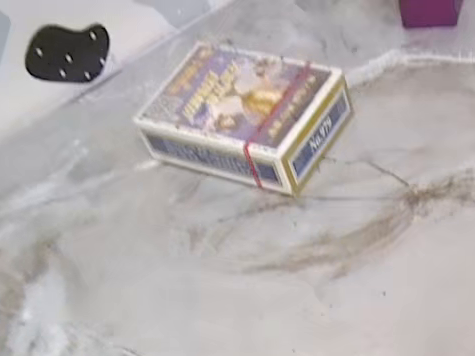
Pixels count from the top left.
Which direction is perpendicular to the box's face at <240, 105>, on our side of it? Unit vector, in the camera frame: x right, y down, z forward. [-0.33, -0.78, -0.53]
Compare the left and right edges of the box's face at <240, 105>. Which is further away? The left edge.
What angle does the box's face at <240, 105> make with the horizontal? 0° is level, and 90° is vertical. 1°.
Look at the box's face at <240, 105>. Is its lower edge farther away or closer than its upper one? Closer.
